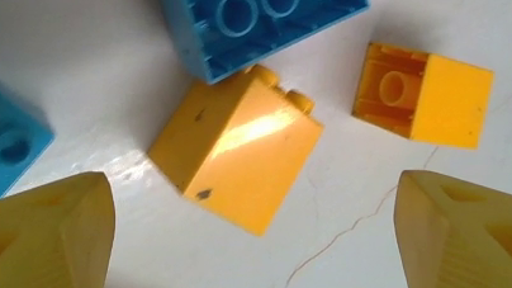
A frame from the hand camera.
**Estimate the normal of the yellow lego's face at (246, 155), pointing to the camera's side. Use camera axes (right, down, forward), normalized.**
(0.49, 0.30, -0.82)

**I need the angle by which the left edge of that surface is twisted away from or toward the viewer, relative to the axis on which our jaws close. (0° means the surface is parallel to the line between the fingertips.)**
toward the viewer by 29°

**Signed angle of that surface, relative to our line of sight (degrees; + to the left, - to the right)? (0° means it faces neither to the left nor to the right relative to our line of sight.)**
-30

